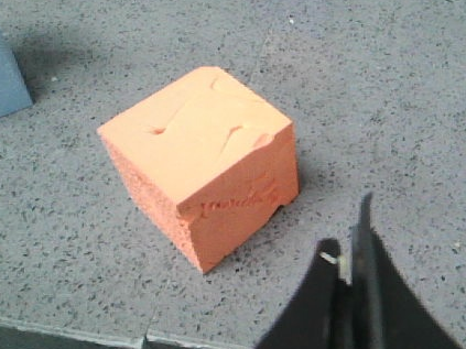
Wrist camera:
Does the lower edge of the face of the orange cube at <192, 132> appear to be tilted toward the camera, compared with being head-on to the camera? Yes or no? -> Yes.
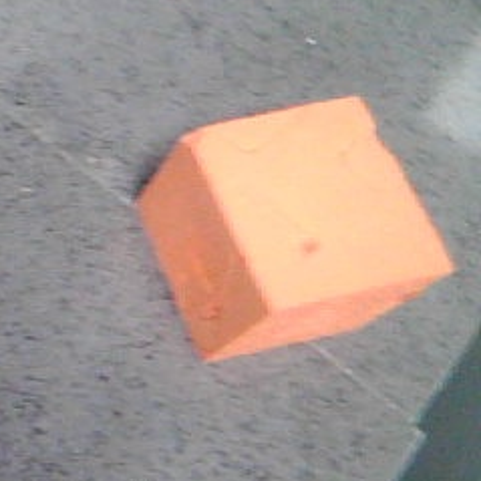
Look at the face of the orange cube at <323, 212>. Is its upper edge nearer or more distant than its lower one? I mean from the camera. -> More distant.
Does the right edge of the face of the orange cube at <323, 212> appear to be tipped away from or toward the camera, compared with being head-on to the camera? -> Away.
